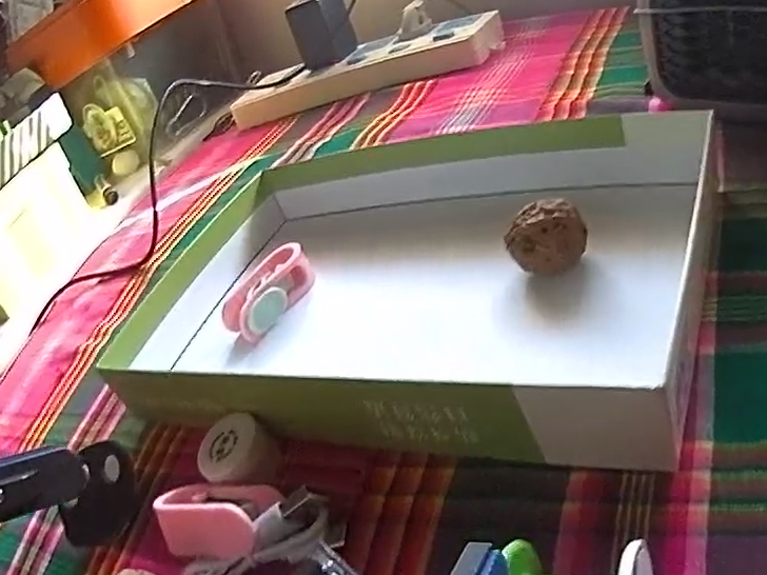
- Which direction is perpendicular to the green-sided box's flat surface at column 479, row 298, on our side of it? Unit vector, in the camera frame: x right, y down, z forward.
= (-0.40, -0.74, -0.54)
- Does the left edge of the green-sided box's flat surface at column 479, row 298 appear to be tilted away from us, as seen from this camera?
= yes
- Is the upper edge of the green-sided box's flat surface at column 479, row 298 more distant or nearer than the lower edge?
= more distant
